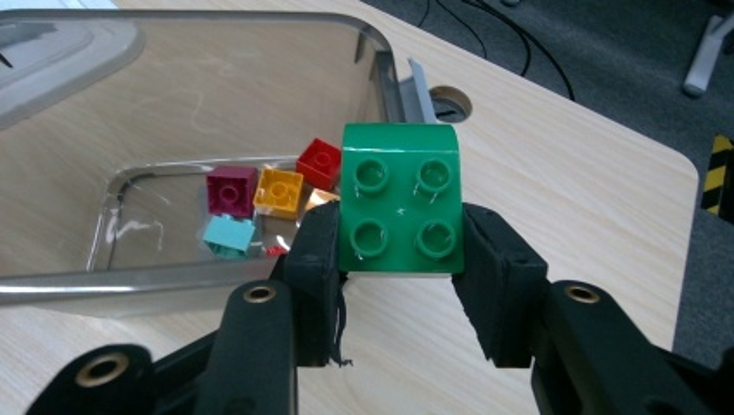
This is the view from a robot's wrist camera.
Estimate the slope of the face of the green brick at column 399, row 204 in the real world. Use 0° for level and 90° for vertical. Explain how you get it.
Normal (right, down, forward): (-0.05, -0.16, -0.99)
Up: (0.10, -0.45, -0.89)
Result: 19 degrees
